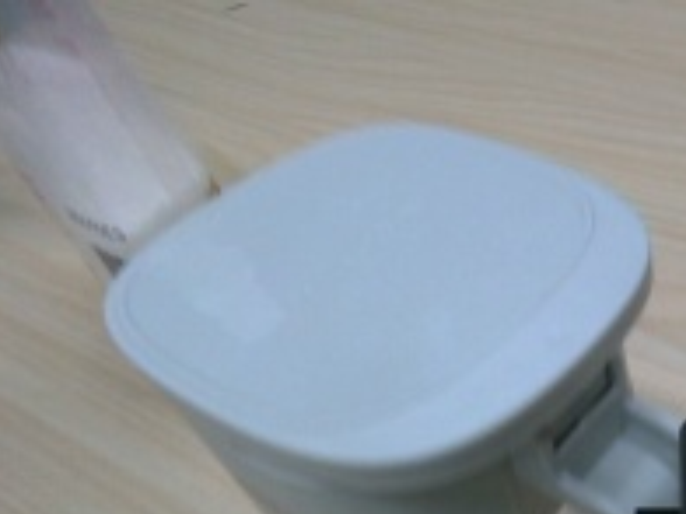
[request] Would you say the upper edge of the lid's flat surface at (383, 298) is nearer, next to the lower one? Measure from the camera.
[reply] no
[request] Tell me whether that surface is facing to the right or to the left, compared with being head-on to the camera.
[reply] left
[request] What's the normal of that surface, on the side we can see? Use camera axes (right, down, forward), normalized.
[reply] [-0.30, -0.77, -0.57]
